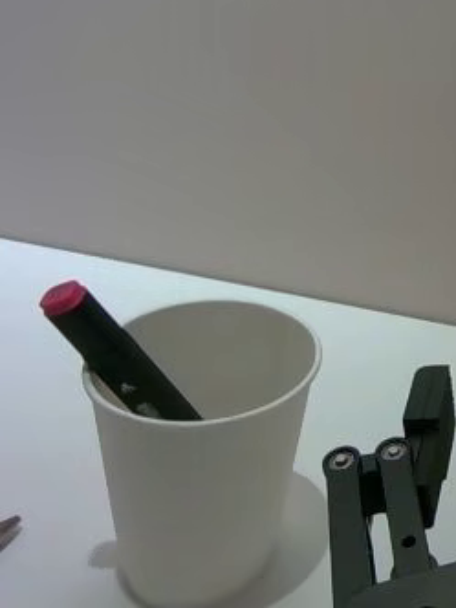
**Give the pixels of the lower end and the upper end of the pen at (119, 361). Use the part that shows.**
(186, 429) and (50, 290)

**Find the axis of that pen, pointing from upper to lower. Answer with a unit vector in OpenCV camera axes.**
[0.55, 0.72, 0.43]

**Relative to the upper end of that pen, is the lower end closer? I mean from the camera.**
no

